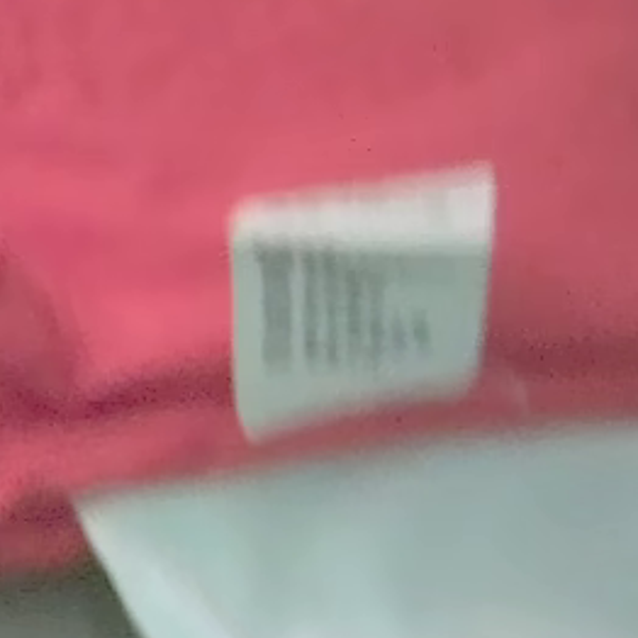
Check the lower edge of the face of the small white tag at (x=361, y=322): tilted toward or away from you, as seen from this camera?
away from me
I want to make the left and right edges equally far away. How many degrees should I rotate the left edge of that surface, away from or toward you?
turn it away from me by 2 deg
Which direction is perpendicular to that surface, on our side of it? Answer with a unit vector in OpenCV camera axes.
x=0.01, y=0.67, z=-0.74
